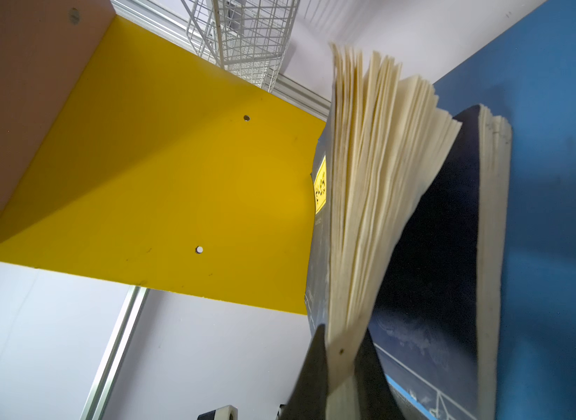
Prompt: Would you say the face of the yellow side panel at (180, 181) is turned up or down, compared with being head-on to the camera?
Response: up

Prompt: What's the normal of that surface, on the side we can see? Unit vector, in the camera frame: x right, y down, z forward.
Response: [0.21, -0.10, -0.97]

